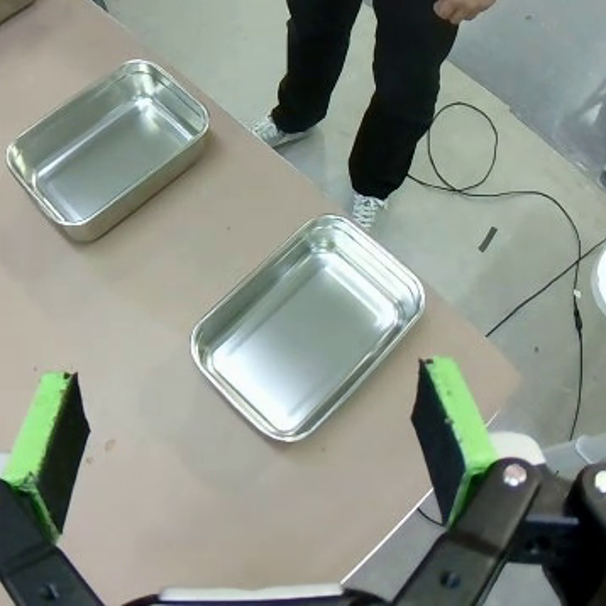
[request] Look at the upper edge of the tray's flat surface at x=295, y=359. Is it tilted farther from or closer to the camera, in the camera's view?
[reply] farther
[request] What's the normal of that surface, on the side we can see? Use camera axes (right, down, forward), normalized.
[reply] x=0.12, y=-0.32, z=-0.94
